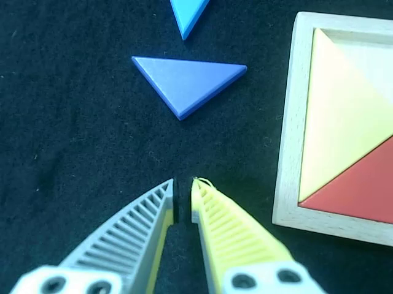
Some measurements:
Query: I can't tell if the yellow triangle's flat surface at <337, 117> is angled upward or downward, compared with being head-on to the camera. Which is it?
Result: Upward
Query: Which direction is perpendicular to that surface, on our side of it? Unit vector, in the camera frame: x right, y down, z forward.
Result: x=-0.08, y=-0.22, z=-0.97
